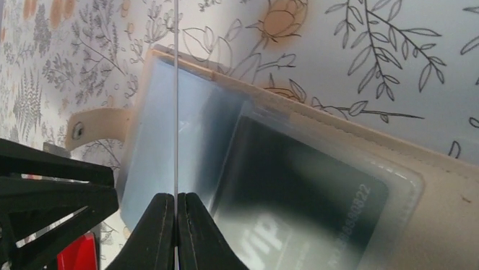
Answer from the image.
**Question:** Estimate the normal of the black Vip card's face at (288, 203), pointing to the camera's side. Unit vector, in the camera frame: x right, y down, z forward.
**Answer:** x=-0.60, y=0.01, z=-0.80

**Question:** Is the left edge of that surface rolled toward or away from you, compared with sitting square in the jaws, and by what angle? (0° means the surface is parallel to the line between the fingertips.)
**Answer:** away by 47°

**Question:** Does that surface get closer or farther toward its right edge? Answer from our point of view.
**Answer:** closer

